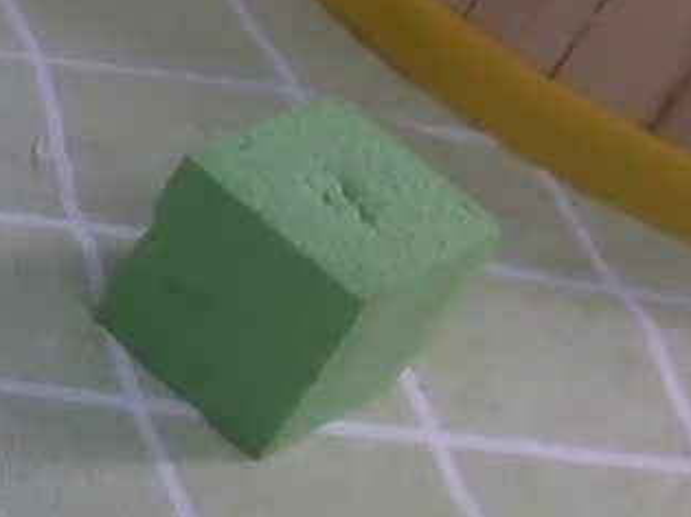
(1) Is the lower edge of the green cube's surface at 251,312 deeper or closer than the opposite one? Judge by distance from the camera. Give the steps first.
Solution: Normal (right, down, forward): [-0.52, 0.25, -0.82]
Result: deeper
